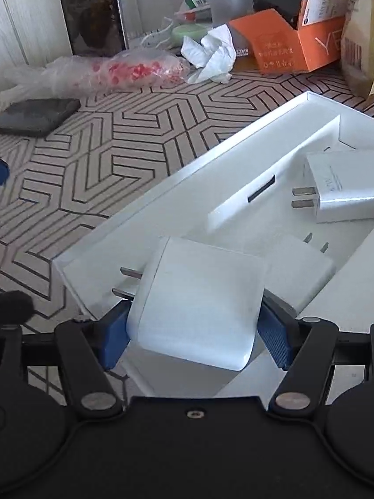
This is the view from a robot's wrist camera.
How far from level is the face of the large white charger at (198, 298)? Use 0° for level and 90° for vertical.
12 deg.
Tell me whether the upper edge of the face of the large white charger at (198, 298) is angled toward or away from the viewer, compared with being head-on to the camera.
Away from the viewer.
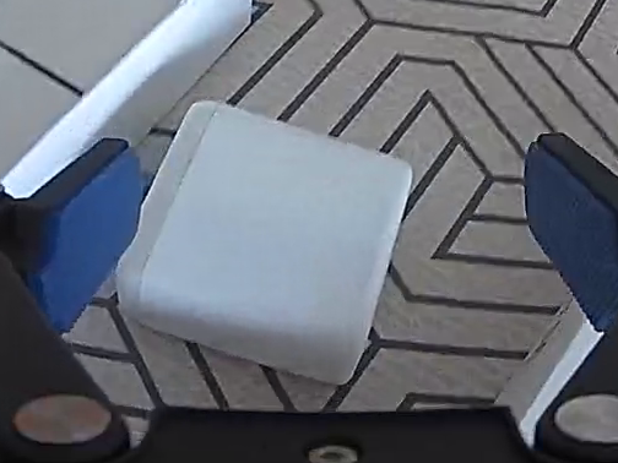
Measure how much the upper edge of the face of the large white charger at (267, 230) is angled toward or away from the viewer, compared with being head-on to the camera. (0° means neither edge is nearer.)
Away from the viewer by 25 deg.
